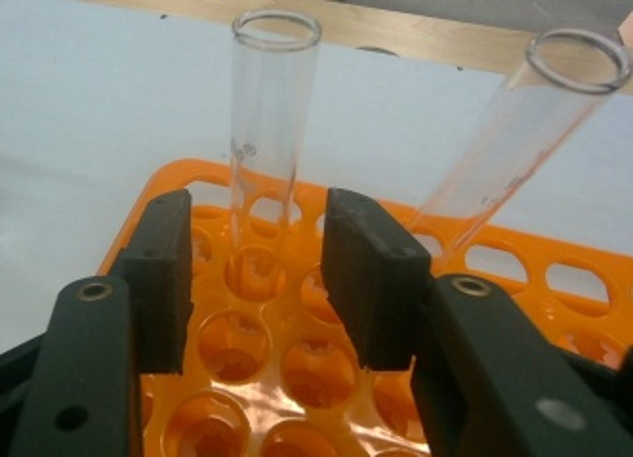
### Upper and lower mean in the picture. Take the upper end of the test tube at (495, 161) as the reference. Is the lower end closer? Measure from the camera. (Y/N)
N

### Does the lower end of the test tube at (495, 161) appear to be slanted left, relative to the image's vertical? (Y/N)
Y

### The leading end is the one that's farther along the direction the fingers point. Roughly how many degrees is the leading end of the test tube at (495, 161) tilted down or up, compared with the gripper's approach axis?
48° down

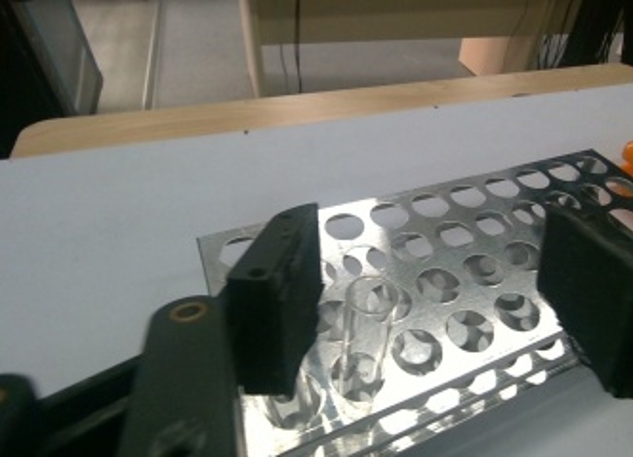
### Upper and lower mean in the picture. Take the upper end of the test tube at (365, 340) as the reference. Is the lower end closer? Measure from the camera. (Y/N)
Y

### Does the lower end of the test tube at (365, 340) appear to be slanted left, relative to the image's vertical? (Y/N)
Y

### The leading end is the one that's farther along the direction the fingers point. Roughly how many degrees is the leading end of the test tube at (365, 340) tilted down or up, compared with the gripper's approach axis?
28° up

